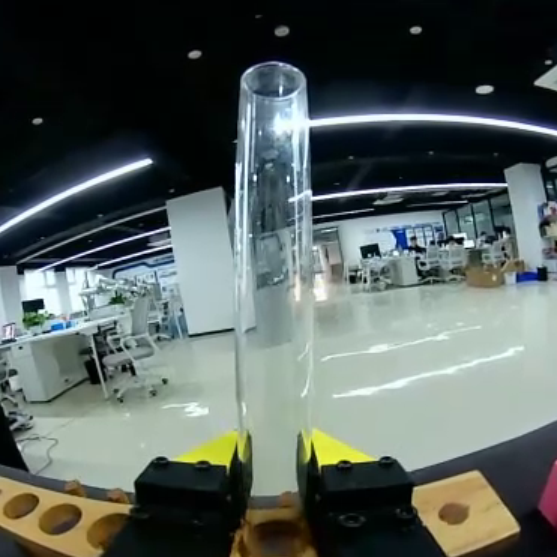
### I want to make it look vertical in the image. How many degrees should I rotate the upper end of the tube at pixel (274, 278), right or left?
turn it 1° left

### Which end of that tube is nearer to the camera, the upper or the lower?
lower

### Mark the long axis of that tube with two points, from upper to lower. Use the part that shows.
(278, 63) and (273, 494)

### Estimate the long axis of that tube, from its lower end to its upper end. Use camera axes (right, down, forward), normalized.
[0.01, -1.00, 0.10]

